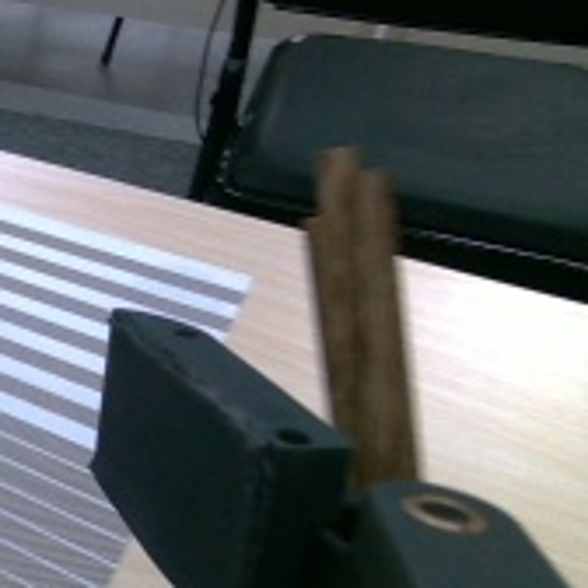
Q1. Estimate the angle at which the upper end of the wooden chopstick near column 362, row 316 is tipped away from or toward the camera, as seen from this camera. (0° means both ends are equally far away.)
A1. 5 deg toward the camera

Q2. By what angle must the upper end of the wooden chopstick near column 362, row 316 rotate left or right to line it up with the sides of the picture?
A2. turn it 6 deg right

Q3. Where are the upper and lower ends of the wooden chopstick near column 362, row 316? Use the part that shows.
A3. column 344, row 148 and column 380, row 488

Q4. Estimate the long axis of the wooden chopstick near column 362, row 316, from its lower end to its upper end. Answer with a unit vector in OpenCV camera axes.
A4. [-0.10, -0.99, -0.05]

